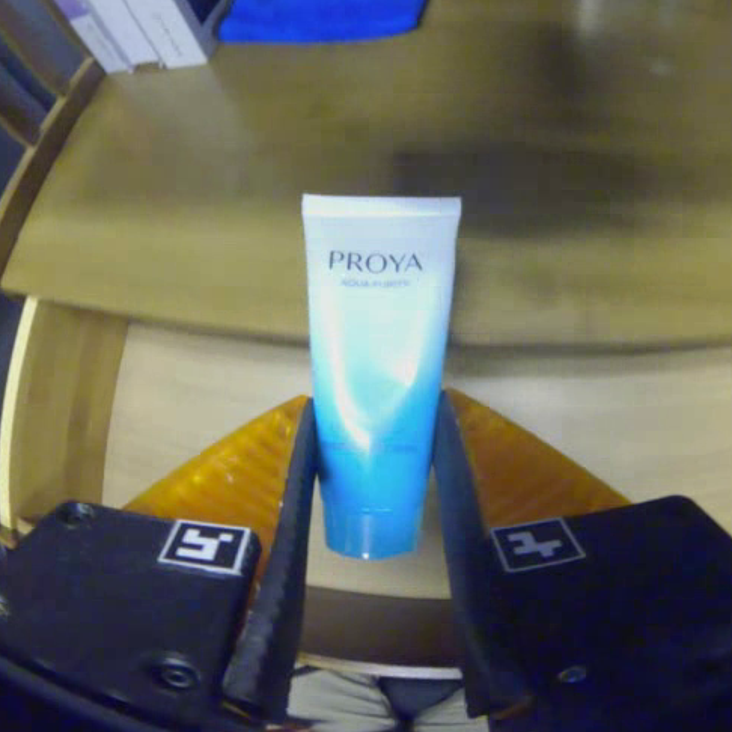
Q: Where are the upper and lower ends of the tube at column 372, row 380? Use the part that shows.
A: column 372, row 196 and column 373, row 558
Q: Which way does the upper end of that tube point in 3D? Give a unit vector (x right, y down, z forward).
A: [0.00, -0.95, -0.31]
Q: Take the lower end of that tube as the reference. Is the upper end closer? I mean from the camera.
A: Yes.
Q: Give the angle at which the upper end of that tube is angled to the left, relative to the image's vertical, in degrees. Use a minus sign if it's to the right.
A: 0
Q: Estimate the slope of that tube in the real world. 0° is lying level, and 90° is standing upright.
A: 26 degrees.
